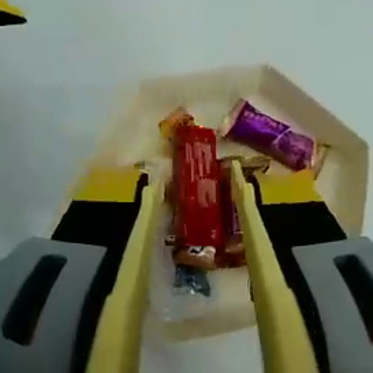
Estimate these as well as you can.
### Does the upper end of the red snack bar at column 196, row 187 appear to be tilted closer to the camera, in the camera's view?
No

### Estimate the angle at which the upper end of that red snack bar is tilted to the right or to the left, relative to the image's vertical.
2 degrees left

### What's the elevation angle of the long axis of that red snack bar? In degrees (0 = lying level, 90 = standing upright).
1 degree

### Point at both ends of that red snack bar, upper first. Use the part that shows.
column 194, row 126 and column 199, row 249

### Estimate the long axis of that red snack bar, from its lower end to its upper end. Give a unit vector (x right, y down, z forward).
(-0.01, -0.95, 0.31)

